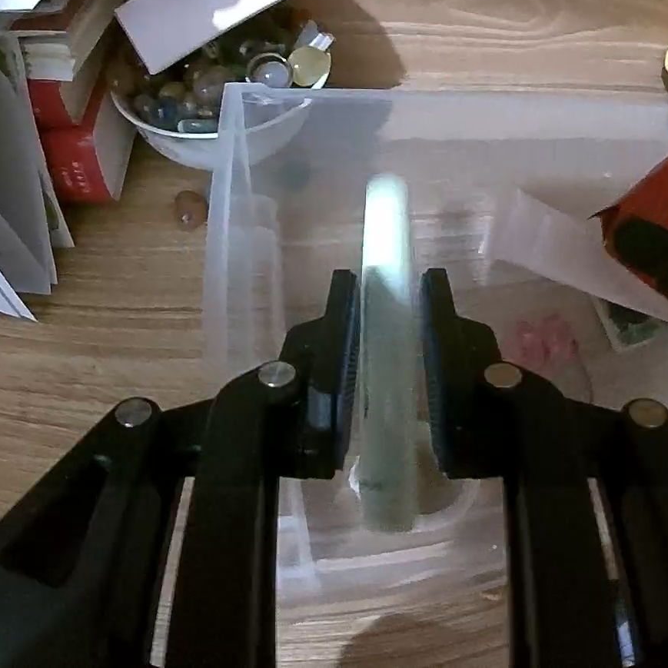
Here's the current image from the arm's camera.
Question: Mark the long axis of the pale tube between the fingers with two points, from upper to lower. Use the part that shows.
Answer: (386, 175) and (389, 531)

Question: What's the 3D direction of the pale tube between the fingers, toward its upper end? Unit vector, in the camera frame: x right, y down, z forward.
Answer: x=0.03, y=-0.99, z=0.17

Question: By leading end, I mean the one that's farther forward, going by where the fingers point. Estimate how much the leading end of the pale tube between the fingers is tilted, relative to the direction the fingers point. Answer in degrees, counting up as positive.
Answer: 45

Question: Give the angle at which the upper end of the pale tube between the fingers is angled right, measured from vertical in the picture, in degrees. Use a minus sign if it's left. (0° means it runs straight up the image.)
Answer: -1

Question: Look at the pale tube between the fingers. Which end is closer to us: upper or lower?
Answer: lower

